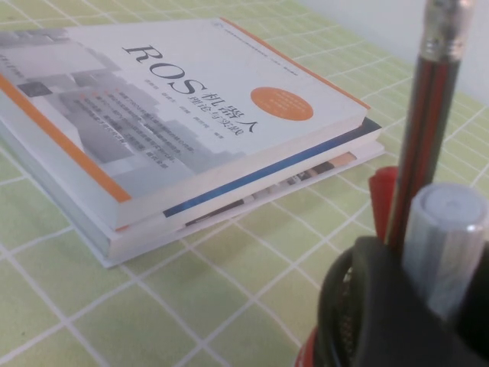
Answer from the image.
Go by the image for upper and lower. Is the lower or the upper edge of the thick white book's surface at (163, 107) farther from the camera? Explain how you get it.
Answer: Normal (right, down, forward): [0.28, -0.77, -0.58]
Result: Upper
